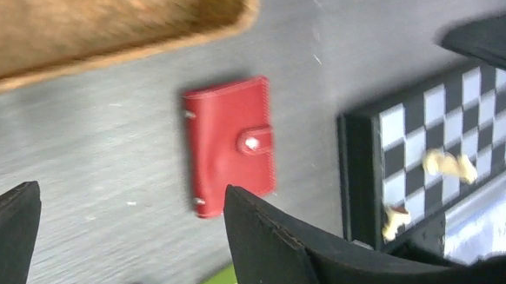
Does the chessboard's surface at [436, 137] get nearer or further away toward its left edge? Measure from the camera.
Nearer.
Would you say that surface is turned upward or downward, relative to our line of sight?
Downward.
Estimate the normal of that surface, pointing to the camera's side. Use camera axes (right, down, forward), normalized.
(0.67, 0.17, -0.72)
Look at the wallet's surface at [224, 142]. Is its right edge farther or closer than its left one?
Farther.
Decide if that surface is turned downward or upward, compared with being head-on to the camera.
Downward.
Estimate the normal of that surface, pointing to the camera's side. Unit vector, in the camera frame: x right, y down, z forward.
(0.66, 0.16, -0.73)
